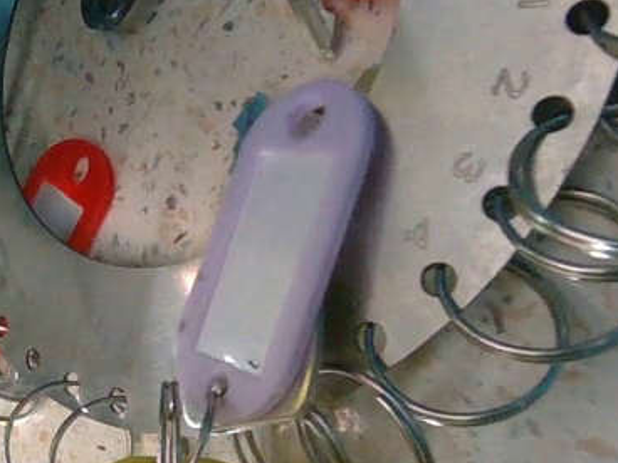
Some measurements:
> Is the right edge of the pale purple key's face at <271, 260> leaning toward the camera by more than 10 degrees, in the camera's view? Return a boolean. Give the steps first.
Normal (right, down, forward): [-0.40, -0.23, -0.89]
Result: True
